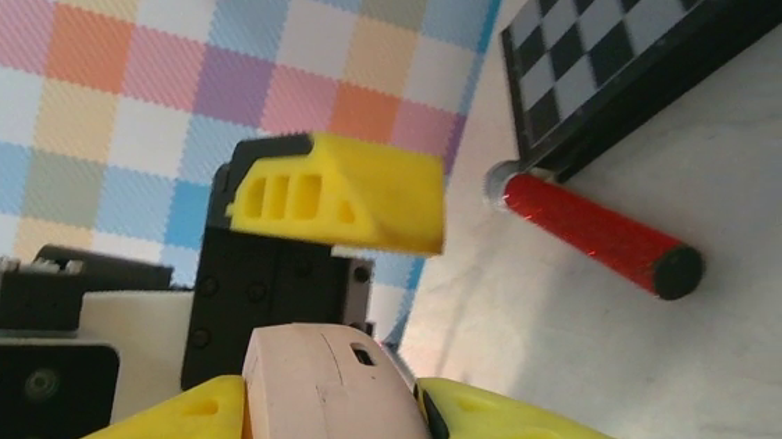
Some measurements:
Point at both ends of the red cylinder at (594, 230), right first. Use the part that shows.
(697, 284) and (505, 184)

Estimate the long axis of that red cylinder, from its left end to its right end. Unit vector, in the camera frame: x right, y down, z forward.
x=0.32, y=0.33, z=-0.89

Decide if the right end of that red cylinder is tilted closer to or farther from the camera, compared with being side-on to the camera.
closer to the camera

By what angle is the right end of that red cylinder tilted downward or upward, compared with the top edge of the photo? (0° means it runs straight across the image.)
28 deg downward

